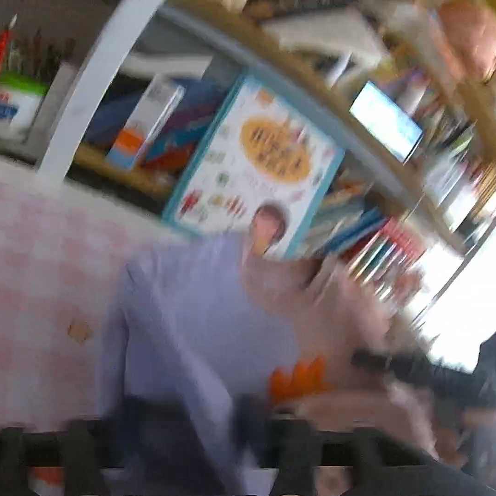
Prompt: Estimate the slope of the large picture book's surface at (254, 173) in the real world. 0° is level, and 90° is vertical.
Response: 72 deg.

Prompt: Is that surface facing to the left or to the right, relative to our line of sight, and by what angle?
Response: To the right by 29 deg.

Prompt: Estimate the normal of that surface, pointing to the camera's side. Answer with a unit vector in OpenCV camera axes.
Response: [0.46, 0.24, -0.86]

